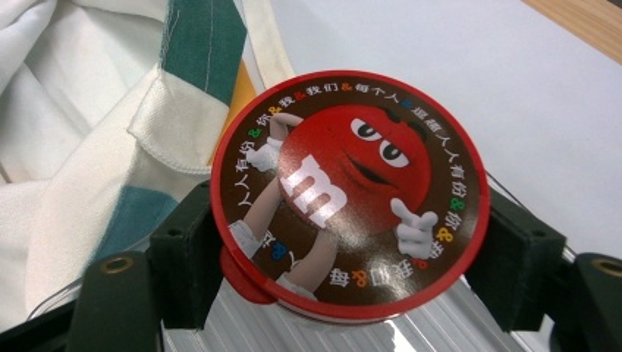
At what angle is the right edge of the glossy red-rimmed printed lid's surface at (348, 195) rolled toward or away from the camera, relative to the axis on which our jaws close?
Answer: away by 1°
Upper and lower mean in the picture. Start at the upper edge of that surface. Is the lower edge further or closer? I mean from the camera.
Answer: closer
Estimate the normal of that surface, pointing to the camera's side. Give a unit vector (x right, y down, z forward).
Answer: [0.02, -0.43, -0.90]
